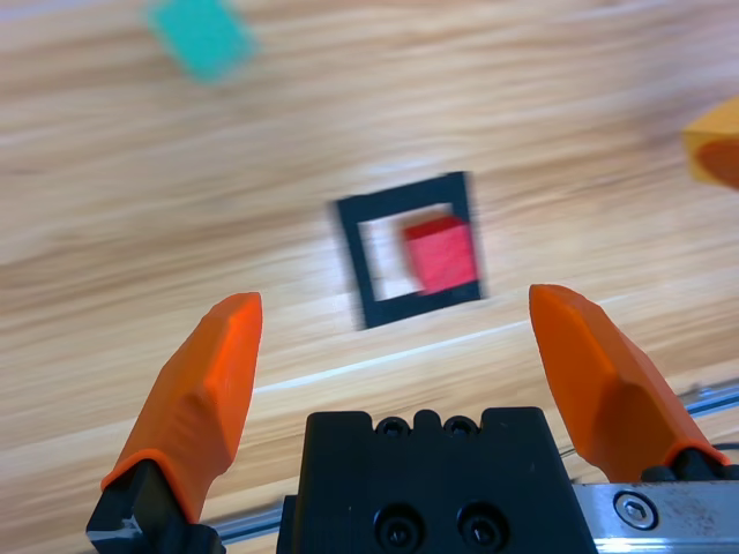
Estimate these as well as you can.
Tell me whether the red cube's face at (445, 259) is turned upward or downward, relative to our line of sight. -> Downward
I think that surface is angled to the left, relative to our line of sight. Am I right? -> No
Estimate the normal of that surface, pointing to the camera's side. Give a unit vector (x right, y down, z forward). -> x=0.20, y=0.31, z=-0.93
